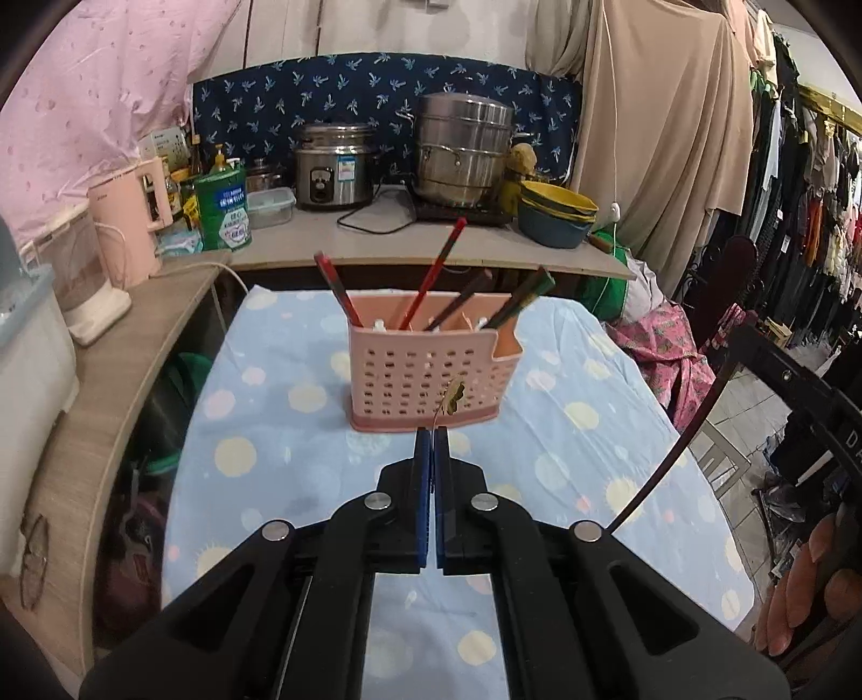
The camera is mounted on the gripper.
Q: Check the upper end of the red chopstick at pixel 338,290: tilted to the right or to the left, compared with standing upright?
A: Left.
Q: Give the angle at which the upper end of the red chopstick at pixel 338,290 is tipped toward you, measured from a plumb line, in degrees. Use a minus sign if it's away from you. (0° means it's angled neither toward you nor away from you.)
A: 14
